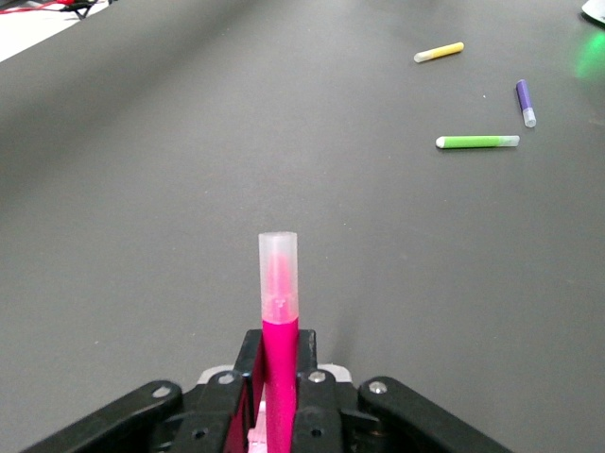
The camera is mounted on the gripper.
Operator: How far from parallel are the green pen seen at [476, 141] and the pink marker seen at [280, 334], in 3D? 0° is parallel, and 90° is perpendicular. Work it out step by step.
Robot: Ends: left [436, 142]; right [519, 140]
Axis, right to left (right, down, forward): (-0.97, 0.07, -0.21)
Other ends: upper [278, 232]; lower [281, 452]
Other axis, lower to upper: (-0.01, -1.00, 0.01)
Result: 86°.
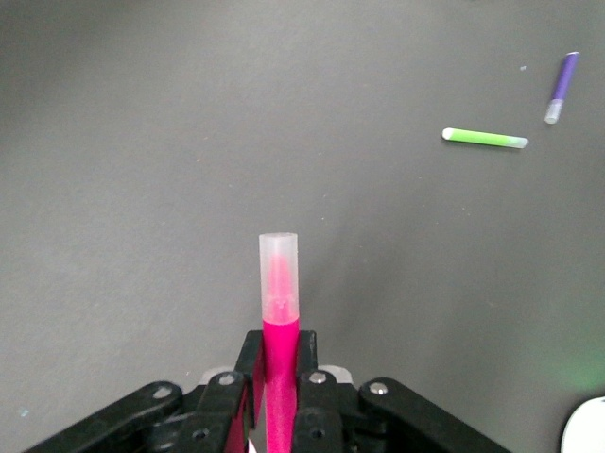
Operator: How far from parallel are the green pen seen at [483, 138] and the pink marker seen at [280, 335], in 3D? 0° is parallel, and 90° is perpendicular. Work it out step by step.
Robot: Ends: right [527, 143]; left [442, 133]
Axis, left to right (right, down, forward): (0.97, 0.04, 0.23)
Other ends: upper [279, 233]; lower [282, 452]
Other axis, lower to upper: (-0.02, -1.00, 0.03)
Result: 87°.
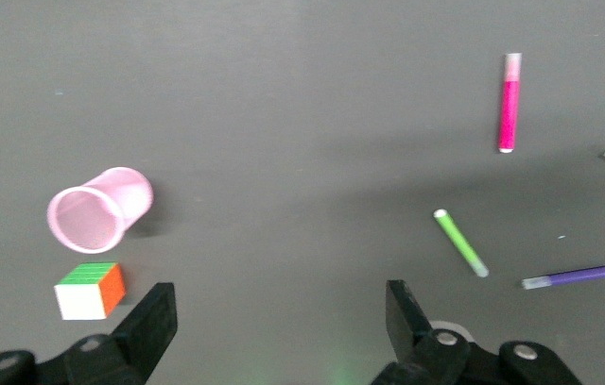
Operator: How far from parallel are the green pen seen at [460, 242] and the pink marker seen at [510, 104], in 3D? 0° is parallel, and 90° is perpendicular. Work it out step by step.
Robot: Ends: upper [437, 210]; lower [485, 277]
Axis, lower to upper (right, down, forward): (-0.61, -0.75, -0.25)
Other ends: upper [513, 53]; lower [506, 152]
Other axis, lower to upper: (-0.06, -0.95, -0.32)
Result: 34°.
